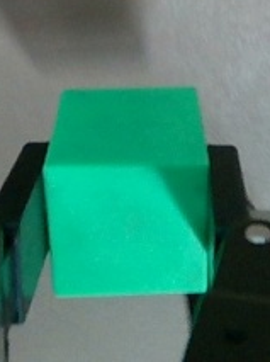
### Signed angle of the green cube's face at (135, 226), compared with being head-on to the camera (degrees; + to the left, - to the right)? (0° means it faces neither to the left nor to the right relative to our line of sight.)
3

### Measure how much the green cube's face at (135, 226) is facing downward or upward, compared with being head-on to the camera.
33 degrees down

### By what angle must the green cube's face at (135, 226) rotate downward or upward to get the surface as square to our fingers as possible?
Turn it 5 degrees up

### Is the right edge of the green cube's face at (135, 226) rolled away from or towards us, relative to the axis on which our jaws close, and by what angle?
0 degrees

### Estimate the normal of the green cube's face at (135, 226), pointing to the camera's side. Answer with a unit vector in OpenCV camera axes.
(-0.04, 0.48, -0.87)

